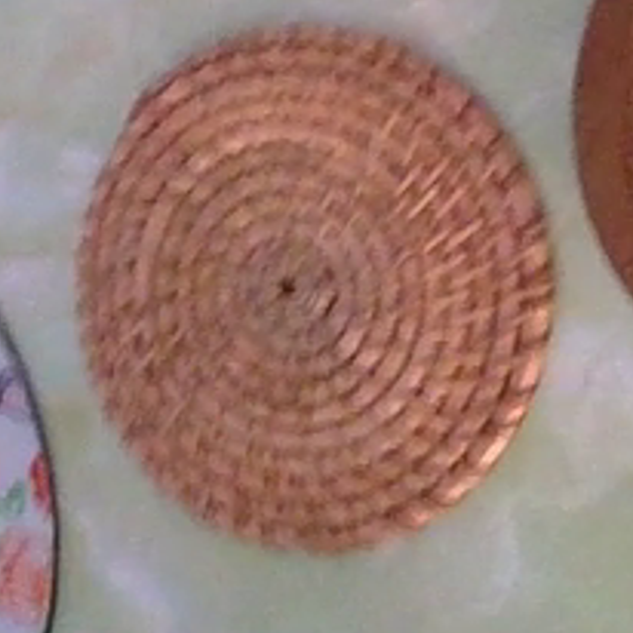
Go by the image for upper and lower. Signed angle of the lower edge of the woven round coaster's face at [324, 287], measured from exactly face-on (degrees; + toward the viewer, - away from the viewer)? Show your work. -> Normal (right, down, forward): [-0.48, 0.07, -0.87]
Result: -3
